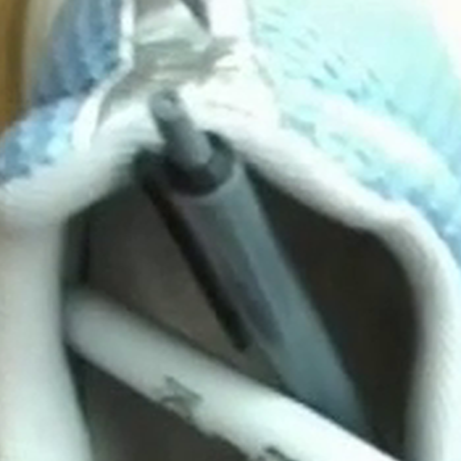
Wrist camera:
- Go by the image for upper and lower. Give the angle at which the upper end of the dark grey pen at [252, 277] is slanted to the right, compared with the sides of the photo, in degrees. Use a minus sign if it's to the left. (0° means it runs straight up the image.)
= -31
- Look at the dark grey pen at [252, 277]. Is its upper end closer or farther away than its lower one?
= Closer.
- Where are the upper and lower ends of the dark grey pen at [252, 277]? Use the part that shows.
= [148, 100] and [352, 445]
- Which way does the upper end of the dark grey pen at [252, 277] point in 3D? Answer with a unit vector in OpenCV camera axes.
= [-0.35, -0.61, -0.72]
